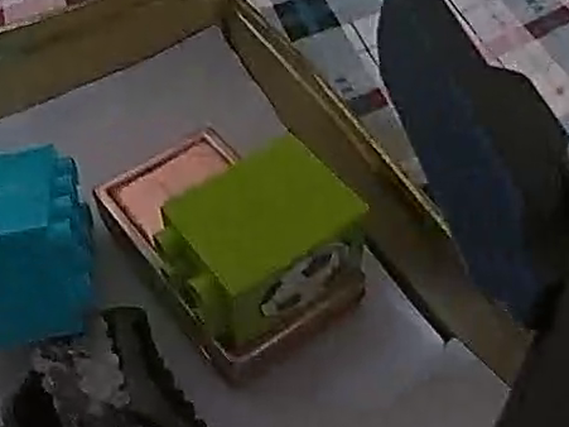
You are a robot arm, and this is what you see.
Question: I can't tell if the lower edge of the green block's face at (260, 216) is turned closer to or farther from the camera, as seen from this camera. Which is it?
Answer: Closer to the camera

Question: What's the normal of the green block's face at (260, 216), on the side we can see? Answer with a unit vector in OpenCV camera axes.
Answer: x=0.00, y=-0.53, z=-0.85

